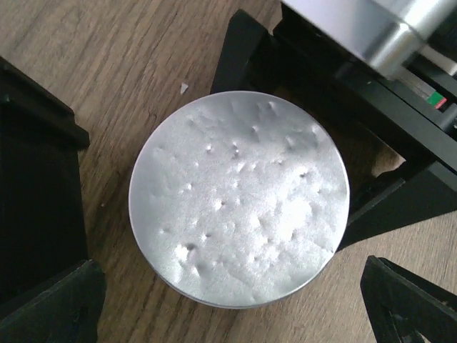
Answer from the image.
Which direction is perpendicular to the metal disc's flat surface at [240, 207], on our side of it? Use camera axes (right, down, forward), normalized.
[-0.04, -0.26, -0.97]
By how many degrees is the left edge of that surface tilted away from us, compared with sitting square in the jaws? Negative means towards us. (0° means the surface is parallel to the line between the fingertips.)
1
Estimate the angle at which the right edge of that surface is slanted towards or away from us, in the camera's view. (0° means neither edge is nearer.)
0°
